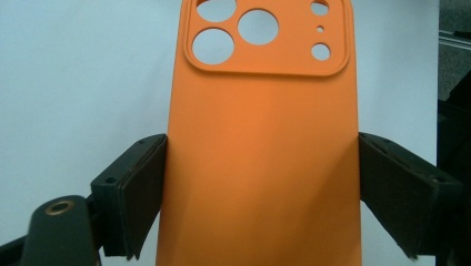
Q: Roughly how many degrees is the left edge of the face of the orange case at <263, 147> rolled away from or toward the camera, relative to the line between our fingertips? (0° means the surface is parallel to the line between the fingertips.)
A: 0°.
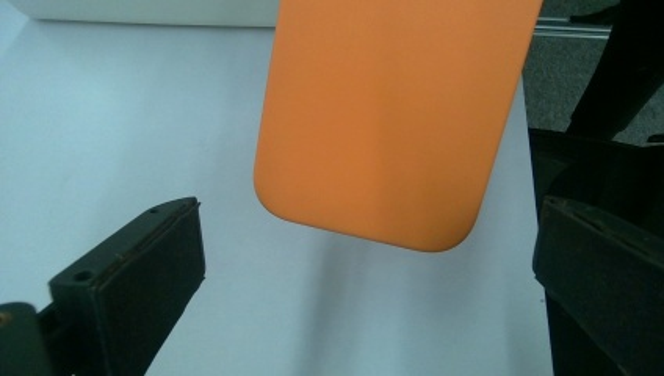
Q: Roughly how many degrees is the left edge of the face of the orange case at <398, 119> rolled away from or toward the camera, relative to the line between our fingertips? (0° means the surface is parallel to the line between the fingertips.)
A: Away by 8°.
